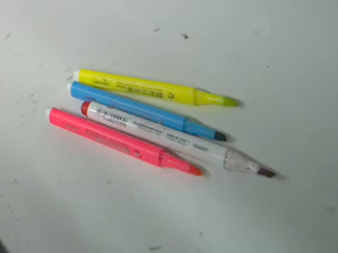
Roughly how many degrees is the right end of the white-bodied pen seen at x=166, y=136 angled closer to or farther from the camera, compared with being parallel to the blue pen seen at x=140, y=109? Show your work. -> Ends: right x=275, y=175; left x=81, y=106
Axis, left to right (right, down, forward): [0.95, 0.27, -0.17]
Other ends: right x=227, y=138; left x=70, y=86
Other axis, left to right: [0.93, 0.28, -0.22]
Result: 3° farther from the camera.
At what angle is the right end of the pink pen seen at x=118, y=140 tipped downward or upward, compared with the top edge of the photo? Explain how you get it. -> Ends: right x=202, y=174; left x=49, y=113
Result: 22° downward.
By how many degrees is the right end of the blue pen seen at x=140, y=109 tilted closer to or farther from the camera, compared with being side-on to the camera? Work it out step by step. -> Ends: right x=227, y=138; left x=70, y=86
Axis, left to right (right, down, forward): [0.93, 0.28, -0.22]
Result: 16° closer to the camera.
